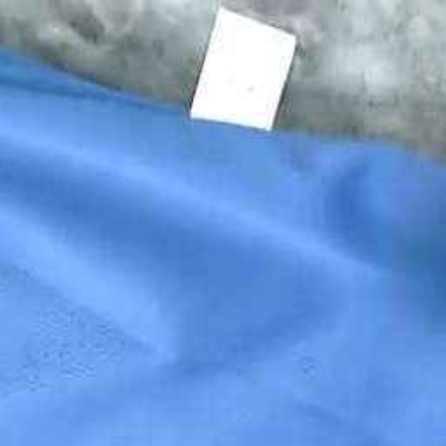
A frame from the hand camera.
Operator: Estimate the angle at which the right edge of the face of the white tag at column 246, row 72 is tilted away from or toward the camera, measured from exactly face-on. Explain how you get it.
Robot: Normal (right, down, forward): x=-0.13, y=0.27, z=-0.96
Result: toward the camera by 6°
